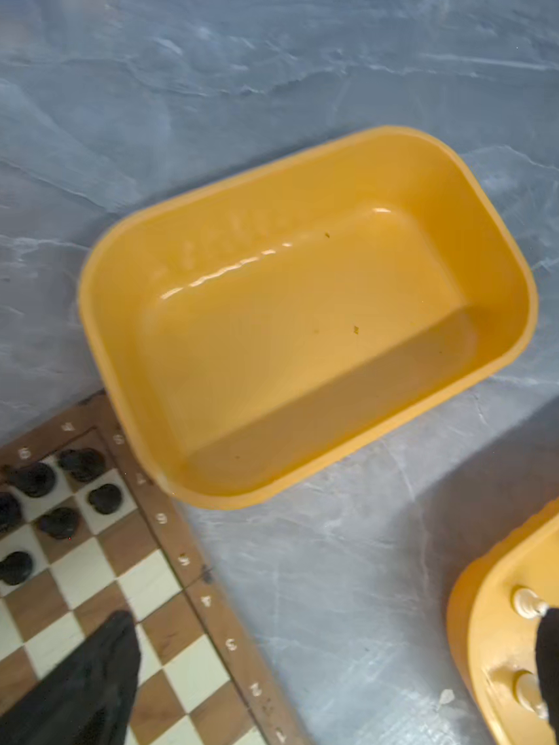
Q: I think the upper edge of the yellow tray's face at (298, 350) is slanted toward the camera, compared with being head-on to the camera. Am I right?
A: No.
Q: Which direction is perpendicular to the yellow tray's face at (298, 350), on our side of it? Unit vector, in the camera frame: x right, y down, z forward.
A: [0.00, -0.30, -0.95]
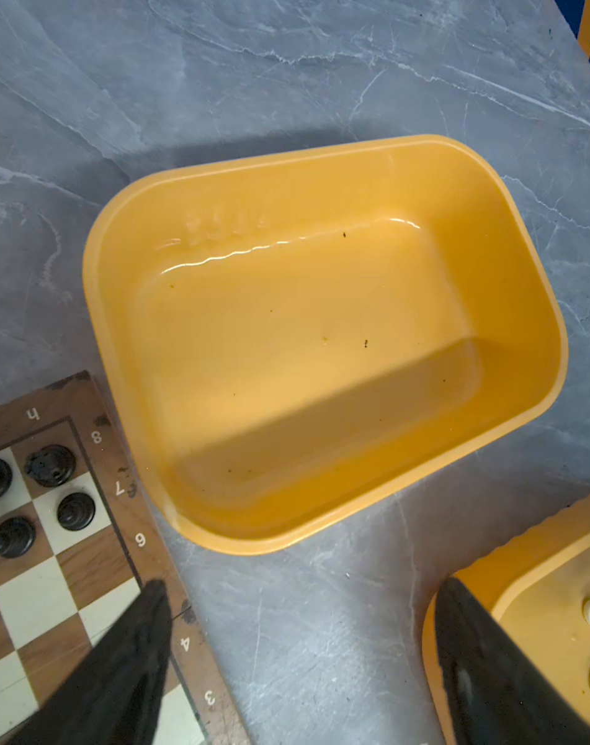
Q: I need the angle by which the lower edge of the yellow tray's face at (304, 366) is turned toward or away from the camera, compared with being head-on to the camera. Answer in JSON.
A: {"direction": "toward", "degrees": 13}
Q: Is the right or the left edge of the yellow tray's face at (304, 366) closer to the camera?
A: Left.
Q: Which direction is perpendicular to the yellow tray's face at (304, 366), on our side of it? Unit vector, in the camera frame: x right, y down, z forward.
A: [0.28, -0.21, -0.94]
